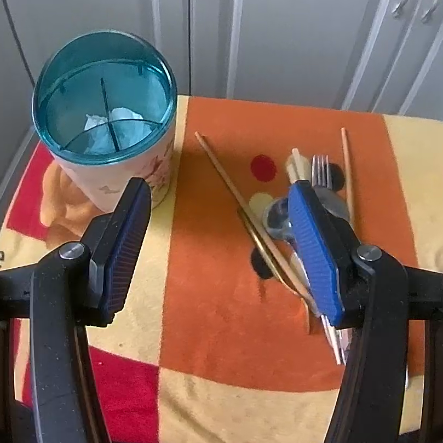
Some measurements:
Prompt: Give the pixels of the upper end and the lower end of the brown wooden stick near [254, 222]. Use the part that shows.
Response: [196, 132] and [315, 310]

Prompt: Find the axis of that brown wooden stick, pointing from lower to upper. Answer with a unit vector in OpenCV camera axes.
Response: x=-0.48, y=-0.80, z=0.35

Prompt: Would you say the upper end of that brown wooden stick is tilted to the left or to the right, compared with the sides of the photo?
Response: To the left

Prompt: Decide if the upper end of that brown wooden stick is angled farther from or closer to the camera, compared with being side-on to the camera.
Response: Farther from the camera

